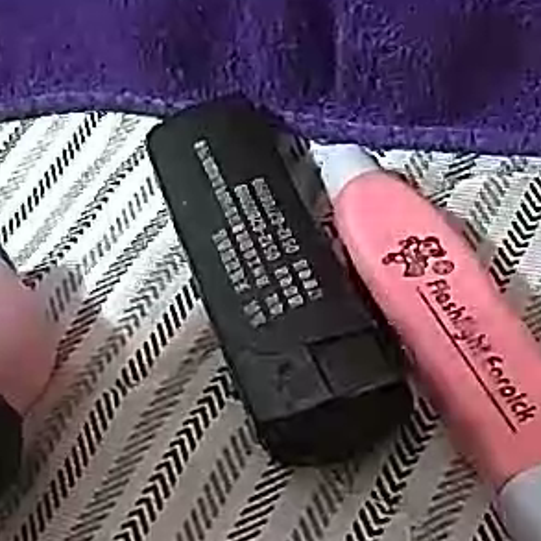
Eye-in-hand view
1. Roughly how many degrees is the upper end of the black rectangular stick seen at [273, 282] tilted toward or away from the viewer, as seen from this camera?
away from the viewer by 50°
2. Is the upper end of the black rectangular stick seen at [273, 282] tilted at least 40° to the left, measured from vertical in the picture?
no
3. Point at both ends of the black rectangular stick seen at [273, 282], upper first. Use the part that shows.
[202, 101] and [349, 462]
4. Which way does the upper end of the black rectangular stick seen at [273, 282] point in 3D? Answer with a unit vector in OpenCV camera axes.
x=-0.26, y=-0.61, z=0.75
